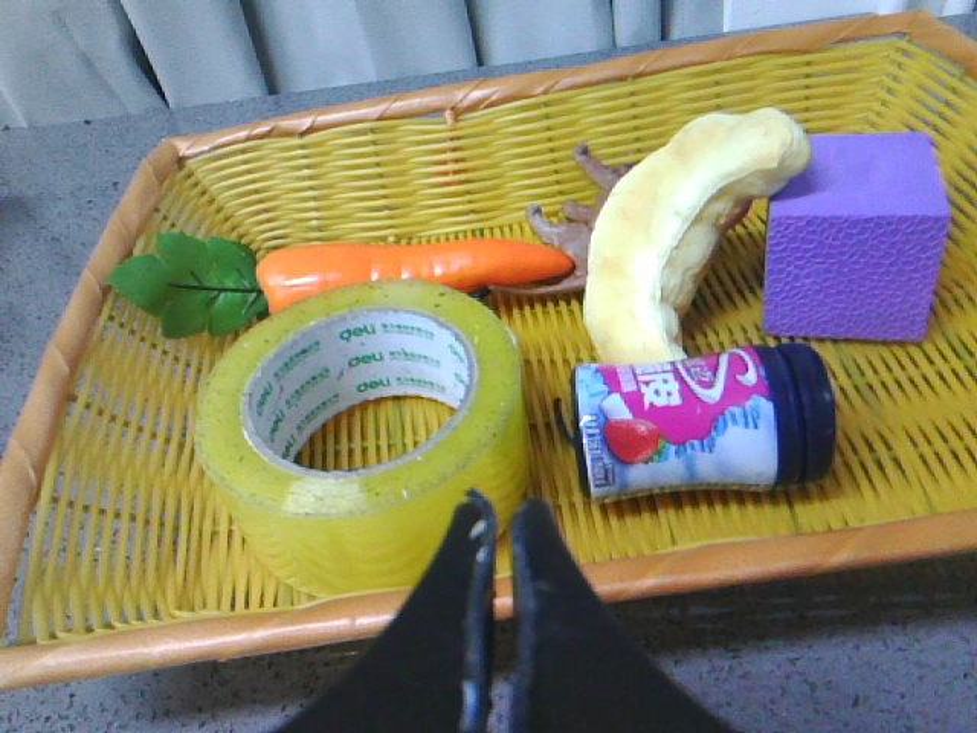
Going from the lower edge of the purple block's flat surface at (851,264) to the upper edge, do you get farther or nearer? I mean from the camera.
Nearer.
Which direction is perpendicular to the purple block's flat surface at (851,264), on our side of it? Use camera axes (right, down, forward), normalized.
(-0.30, 0.67, -0.67)
